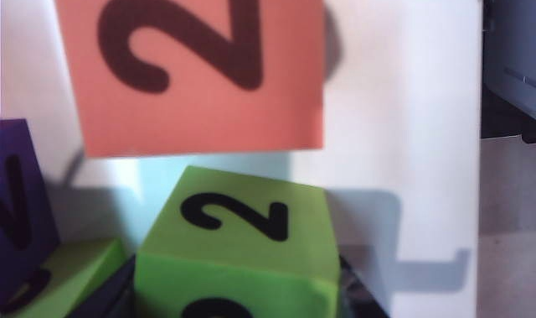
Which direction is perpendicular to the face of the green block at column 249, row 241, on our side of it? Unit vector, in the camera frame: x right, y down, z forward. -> (0.15, -0.92, -0.36)
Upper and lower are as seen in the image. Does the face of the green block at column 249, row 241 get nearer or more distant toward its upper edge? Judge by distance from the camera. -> more distant
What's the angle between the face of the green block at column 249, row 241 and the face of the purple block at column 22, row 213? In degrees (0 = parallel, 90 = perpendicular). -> 75 deg
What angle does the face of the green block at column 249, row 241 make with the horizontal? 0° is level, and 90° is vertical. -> 88 deg
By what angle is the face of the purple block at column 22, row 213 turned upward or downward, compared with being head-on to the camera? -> up by 3 deg
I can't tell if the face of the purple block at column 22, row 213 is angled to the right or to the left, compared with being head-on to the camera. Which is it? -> right
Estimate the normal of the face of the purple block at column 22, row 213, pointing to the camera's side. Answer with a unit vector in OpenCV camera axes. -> (0.99, -0.10, -0.06)
